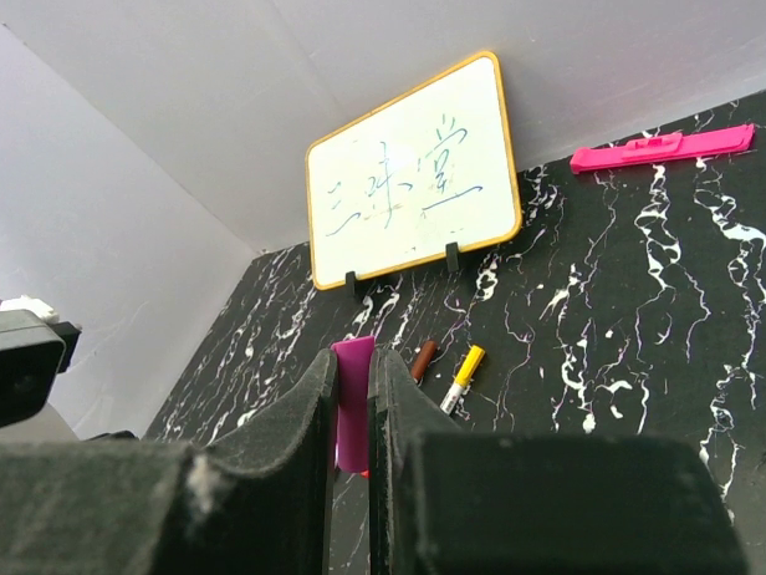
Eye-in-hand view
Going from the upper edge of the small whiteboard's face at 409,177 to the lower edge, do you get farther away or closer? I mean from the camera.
Closer
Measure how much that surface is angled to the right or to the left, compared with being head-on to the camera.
Left by 38°
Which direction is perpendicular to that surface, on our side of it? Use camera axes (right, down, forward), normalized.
[-0.63, -0.12, -0.77]
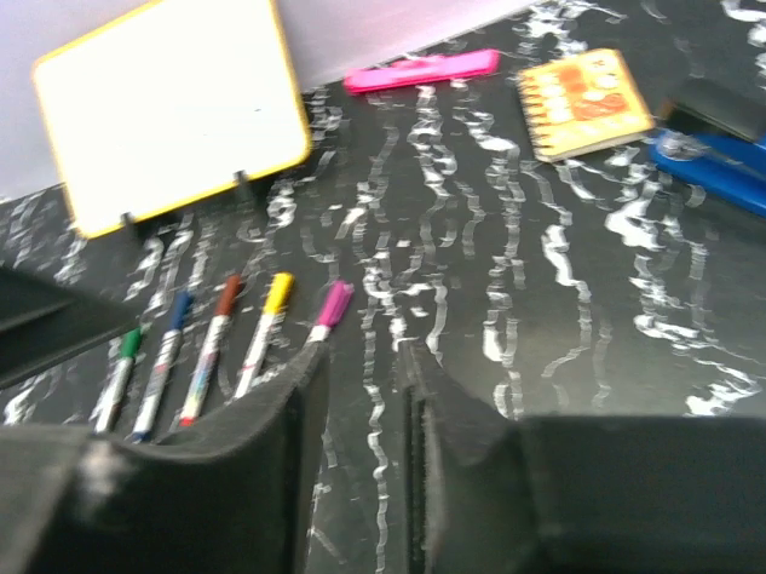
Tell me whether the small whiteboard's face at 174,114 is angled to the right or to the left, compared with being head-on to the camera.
Left
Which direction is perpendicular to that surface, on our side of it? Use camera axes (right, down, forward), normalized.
[-0.26, 0.05, -0.96]
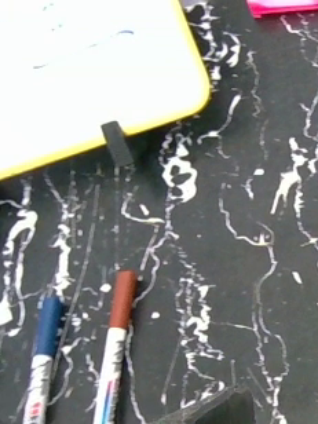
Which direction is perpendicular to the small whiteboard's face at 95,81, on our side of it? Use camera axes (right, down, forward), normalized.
[-0.42, -0.03, -0.91]
